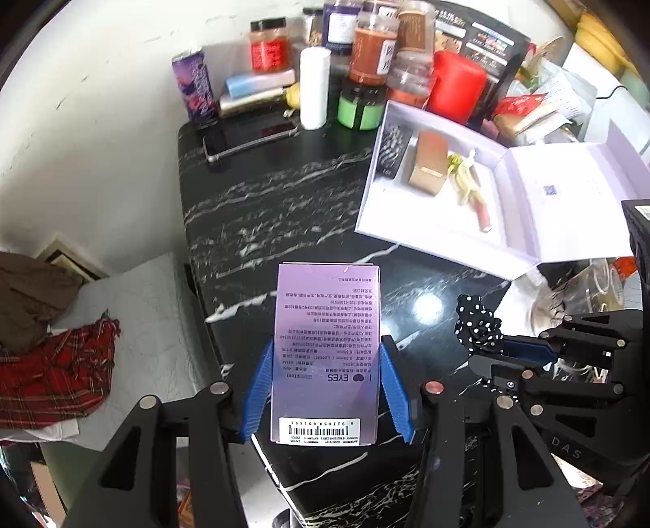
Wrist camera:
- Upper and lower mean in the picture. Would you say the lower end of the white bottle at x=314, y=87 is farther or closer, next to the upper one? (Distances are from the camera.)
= farther
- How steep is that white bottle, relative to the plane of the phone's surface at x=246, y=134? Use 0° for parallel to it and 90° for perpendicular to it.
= 87°
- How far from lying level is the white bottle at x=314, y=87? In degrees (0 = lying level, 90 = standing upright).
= 88°
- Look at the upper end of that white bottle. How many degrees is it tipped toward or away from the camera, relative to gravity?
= toward the camera by 1°
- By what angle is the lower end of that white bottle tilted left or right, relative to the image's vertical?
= 0°
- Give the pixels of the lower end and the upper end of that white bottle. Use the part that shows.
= x=314, y=129 and x=313, y=46
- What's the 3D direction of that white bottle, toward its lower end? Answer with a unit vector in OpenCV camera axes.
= [-0.02, 0.39, 0.92]
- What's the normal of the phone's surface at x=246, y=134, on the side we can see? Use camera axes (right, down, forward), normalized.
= [0.04, -0.44, -0.90]
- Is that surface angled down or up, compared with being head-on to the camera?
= up
